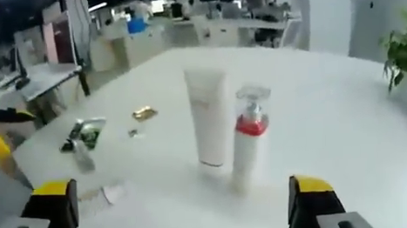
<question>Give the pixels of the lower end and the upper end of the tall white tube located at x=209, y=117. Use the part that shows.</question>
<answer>x=212, y=166 and x=205, y=67</answer>
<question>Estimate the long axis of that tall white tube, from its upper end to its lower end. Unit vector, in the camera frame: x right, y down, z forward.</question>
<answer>x=0.08, y=0.87, z=0.48</answer>
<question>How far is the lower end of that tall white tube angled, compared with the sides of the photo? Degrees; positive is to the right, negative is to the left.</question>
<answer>4</answer>
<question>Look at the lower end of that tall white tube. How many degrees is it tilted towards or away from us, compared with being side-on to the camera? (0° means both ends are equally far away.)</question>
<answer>away from us by 32°</answer>
